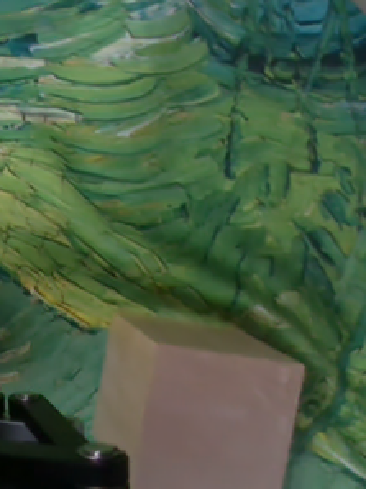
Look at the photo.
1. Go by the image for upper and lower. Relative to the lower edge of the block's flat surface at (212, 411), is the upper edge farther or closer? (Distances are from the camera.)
closer
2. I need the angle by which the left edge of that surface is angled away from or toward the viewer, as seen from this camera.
22 deg toward the viewer
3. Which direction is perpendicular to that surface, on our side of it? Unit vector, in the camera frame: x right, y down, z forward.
(0.34, 0.11, -0.93)
